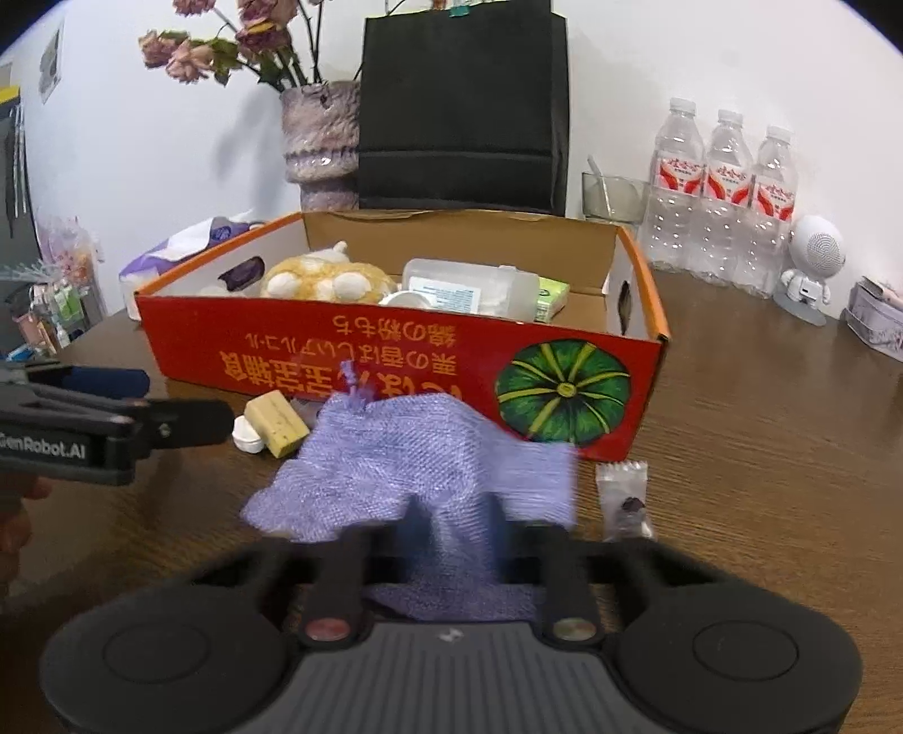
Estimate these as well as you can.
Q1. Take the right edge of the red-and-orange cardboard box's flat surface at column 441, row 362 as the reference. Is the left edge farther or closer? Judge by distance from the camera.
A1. Farther.

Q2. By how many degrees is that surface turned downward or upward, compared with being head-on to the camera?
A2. Down by 33 degrees.

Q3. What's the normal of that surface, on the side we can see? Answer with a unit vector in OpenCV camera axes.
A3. (-0.29, 0.53, -0.80)

